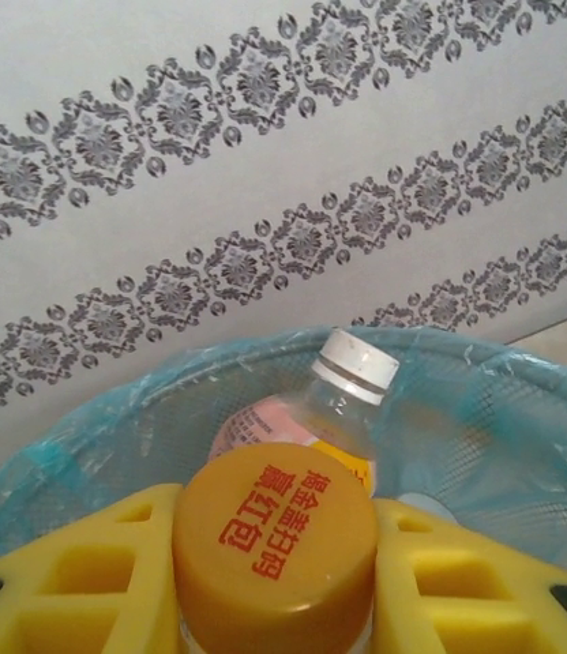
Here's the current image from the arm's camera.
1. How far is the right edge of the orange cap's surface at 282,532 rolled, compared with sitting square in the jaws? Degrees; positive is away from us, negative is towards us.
2
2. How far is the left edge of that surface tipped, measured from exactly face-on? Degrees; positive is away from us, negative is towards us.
-3
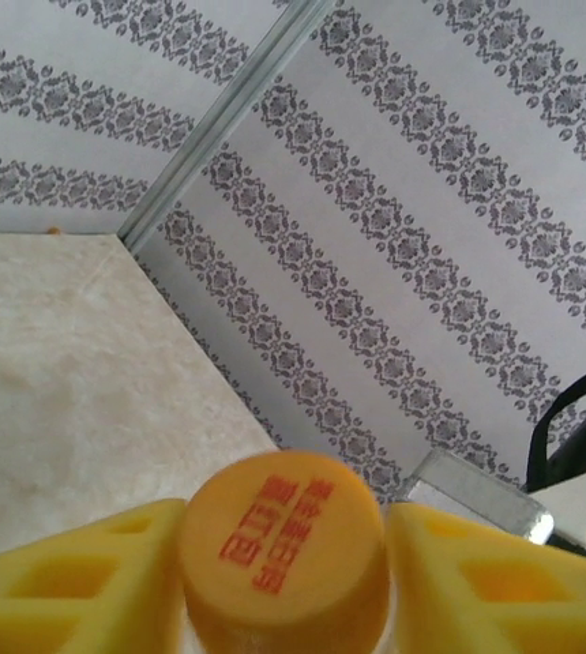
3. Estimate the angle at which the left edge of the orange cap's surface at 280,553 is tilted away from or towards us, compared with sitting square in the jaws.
4 degrees away.
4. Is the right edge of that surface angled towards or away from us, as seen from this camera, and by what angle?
5 degrees towards.
